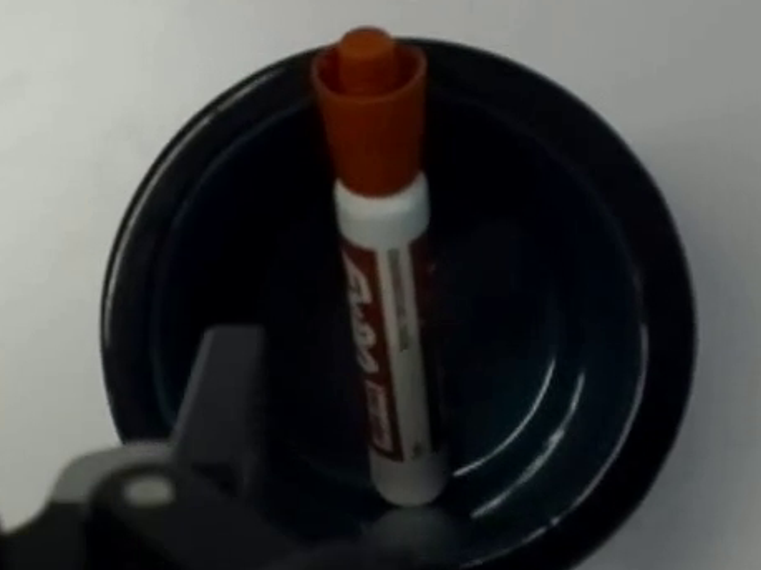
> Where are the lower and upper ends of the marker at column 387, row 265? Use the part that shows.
column 408, row 505 and column 365, row 28
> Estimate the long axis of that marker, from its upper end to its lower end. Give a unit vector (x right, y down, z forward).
[0.07, 0.71, 0.70]
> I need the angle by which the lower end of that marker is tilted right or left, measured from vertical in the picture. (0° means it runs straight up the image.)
right by 5 degrees
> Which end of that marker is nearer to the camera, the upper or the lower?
the upper end
